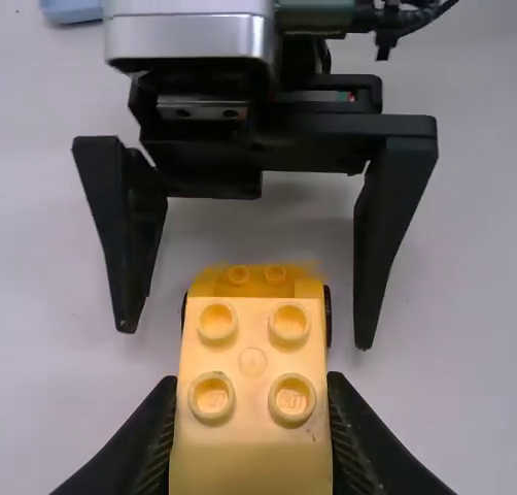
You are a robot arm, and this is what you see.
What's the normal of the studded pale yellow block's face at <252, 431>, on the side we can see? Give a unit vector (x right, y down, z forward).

(0.01, -0.56, -0.83)

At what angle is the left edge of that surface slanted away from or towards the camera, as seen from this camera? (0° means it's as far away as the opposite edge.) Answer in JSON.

{"direction": "none", "degrees": 0}

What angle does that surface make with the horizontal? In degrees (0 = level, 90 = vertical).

6 degrees.

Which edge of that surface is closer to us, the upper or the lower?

Lower.

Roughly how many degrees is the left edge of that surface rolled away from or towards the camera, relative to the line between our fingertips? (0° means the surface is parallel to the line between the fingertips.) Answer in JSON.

{"direction": "towards", "degrees": 1}

